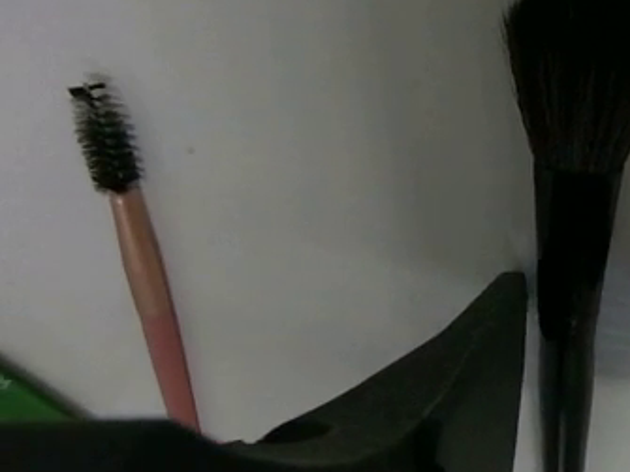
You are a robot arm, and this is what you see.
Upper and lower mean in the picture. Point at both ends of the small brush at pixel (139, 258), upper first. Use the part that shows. (90, 79) and (188, 433)
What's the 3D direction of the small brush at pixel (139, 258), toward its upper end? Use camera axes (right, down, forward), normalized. (-0.09, -0.79, -0.61)
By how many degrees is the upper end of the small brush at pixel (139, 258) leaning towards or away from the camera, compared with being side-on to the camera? Towards by 39 deg.
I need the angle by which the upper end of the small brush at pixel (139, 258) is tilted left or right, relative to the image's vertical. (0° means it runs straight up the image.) Left by 15 deg.
